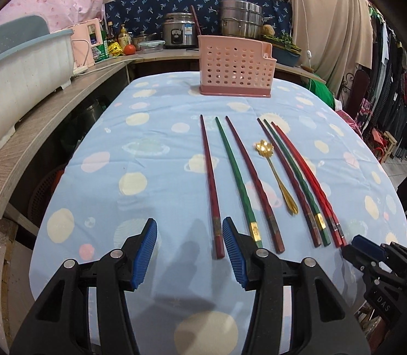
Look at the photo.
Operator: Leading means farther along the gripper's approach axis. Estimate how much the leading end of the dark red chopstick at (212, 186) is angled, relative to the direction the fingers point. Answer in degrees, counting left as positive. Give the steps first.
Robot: Ends: upper (201, 114); lower (220, 258)
Axis, lower to upper (right, down, forward): (-0.08, -0.76, 0.64)
Fingers: (-0.09, -0.27, 0.96)
Result: 1
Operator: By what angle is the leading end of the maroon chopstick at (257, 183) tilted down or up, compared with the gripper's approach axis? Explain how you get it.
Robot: Ends: upper (225, 116); lower (281, 252)
Axis, lower to upper (right, down, forward): (-0.14, -0.76, 0.64)
Fingers: (-0.09, -0.27, 0.96)
Result: 34° up
